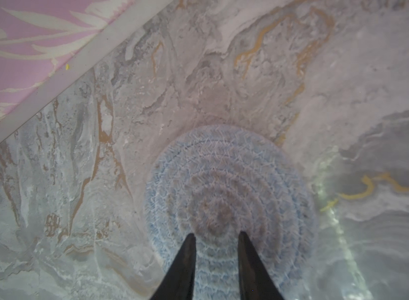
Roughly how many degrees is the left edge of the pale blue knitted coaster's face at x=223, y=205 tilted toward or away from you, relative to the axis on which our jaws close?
away from me by 15 degrees

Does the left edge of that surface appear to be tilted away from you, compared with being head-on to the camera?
yes

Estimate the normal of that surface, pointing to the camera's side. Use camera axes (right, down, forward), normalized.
(-0.32, 0.06, -0.95)

